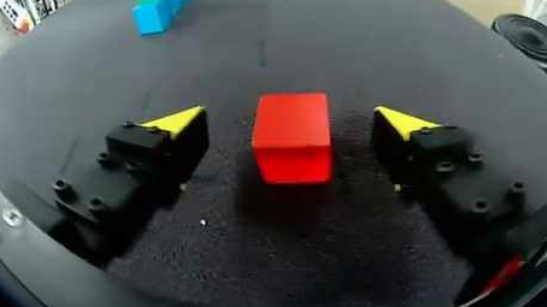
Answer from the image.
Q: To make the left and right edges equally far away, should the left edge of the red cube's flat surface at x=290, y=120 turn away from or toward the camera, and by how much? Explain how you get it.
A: Normal (right, down, forward): x=-0.11, y=-0.58, z=-0.81
Result: Turn it toward the camera by 5 deg
